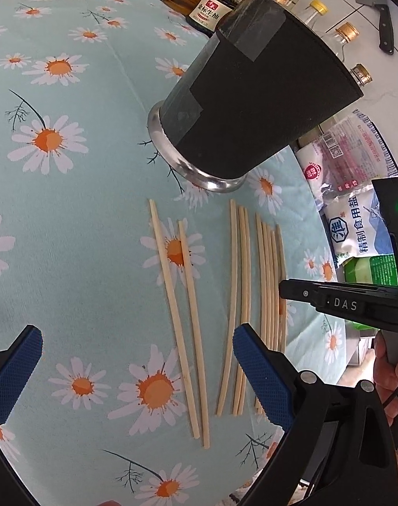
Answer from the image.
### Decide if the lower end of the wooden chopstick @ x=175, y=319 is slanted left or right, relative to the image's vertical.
right

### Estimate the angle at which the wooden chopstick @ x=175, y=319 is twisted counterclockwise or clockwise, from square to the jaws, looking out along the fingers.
12° counterclockwise

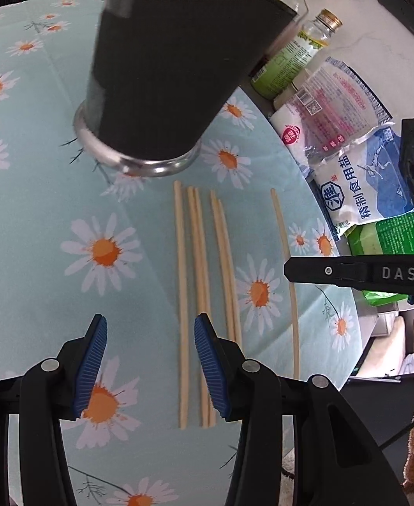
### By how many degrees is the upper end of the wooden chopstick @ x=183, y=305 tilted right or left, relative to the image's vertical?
2° left

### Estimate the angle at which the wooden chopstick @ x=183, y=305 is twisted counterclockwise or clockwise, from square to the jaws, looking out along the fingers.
1° counterclockwise

